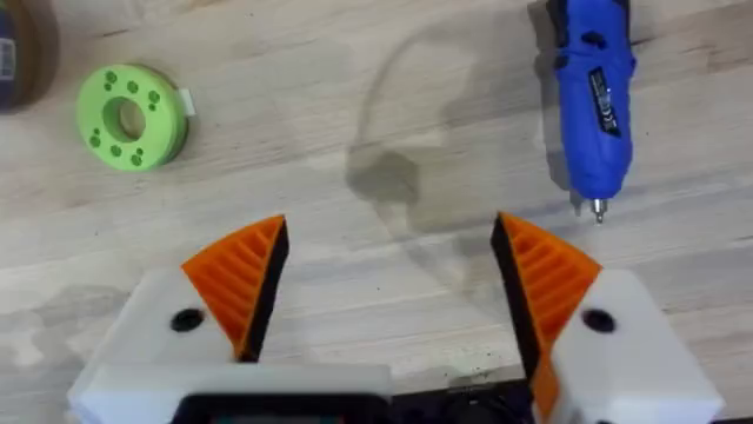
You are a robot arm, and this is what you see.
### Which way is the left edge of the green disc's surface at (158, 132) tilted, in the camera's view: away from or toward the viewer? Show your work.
Normal (right, down, forward): [-0.11, 0.25, -0.96]
Result: away from the viewer

